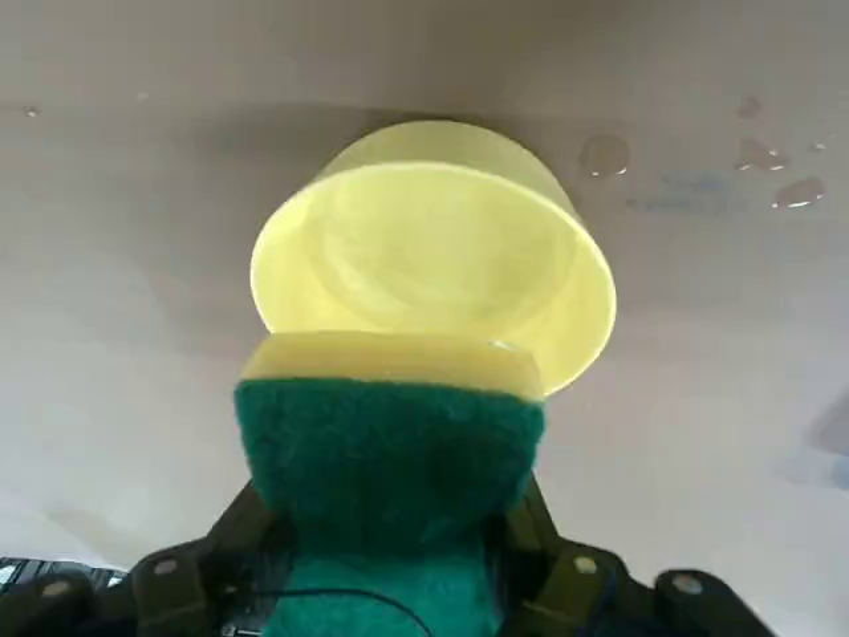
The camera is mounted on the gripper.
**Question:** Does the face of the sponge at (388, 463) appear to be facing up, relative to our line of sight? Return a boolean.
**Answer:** false

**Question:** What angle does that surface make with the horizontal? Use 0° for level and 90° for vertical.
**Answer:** 26°

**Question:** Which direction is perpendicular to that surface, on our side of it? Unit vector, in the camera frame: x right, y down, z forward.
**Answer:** x=-0.01, y=0.40, z=-0.91

